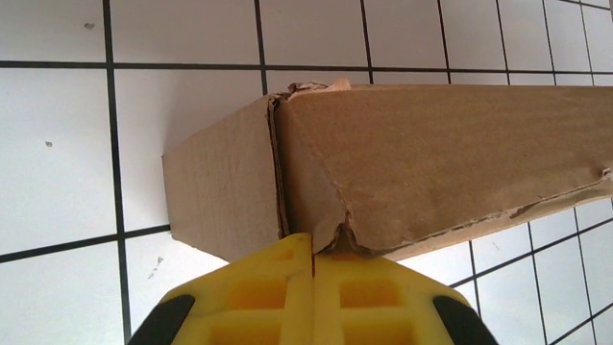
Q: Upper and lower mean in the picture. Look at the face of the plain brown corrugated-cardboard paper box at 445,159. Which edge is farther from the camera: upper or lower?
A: the upper edge
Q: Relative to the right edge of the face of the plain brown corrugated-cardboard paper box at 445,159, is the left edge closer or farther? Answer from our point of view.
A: closer
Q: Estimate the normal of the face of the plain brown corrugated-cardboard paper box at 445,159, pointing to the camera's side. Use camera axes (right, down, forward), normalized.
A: (0.35, -0.55, -0.76)
